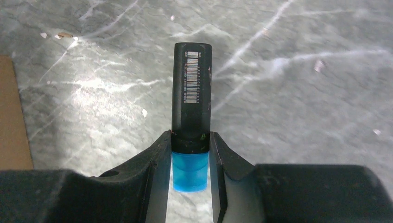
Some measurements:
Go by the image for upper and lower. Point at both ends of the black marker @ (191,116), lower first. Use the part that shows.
(189,192) and (193,43)
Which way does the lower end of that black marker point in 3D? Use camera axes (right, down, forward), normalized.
[-0.03, 0.99, 0.11]
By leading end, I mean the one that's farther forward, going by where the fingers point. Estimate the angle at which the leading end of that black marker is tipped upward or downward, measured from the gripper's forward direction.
46 degrees upward.
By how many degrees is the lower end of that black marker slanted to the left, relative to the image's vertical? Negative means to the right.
2
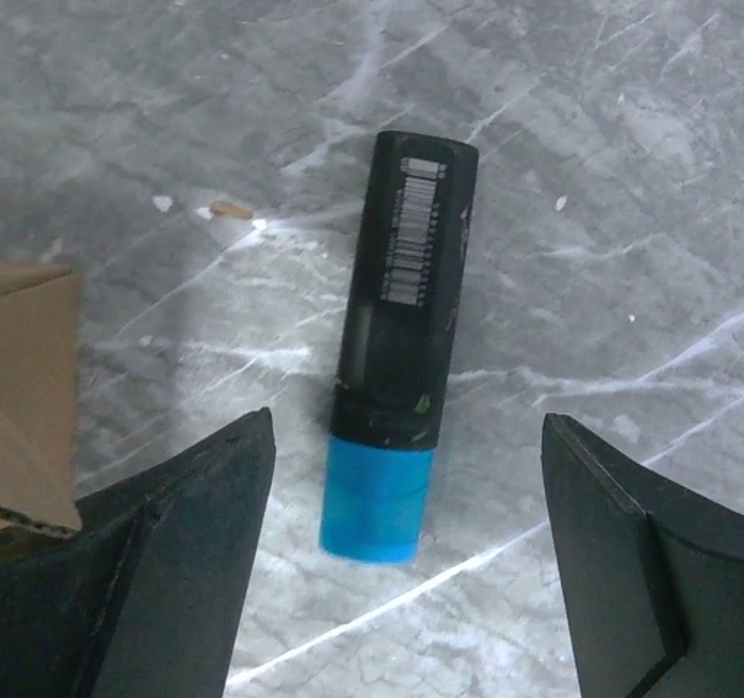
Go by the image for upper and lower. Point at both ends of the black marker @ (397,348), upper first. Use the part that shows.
(423,135) and (371,562)
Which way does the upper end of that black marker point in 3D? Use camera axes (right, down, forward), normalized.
[0.11, -0.97, -0.20]
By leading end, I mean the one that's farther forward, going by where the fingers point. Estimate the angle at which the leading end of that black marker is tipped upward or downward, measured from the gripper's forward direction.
51 degrees upward.
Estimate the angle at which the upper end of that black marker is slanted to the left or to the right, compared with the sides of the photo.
7 degrees to the right.
